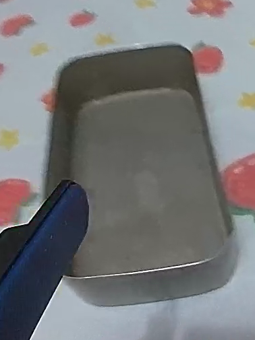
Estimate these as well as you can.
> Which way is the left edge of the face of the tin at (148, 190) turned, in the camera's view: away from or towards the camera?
away
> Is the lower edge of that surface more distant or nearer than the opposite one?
nearer
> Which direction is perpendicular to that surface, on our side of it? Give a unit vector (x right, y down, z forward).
(-0.19, -0.58, -0.79)
